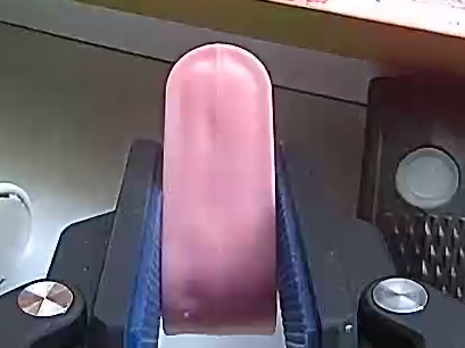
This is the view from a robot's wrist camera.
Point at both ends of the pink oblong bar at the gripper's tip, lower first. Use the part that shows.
219,333 and 218,44

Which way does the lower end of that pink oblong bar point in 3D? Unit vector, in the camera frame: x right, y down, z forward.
x=0.01, y=0.98, z=-0.18

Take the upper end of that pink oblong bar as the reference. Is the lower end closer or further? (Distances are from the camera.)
closer

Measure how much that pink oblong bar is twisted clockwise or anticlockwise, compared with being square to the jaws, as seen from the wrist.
0 deg

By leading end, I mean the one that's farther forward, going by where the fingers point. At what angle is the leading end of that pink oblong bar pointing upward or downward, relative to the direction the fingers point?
50 deg upward

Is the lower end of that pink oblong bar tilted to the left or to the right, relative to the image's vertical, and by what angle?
0 deg

